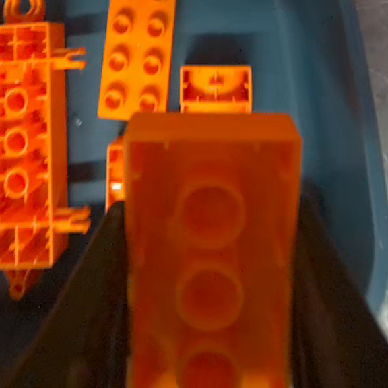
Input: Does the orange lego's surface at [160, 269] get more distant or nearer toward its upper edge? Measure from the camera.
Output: nearer
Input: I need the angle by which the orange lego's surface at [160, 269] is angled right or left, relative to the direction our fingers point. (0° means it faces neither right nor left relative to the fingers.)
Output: 5 degrees right
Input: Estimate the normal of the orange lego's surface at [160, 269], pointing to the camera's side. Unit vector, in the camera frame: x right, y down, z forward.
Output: x=0.07, y=0.48, z=-0.87
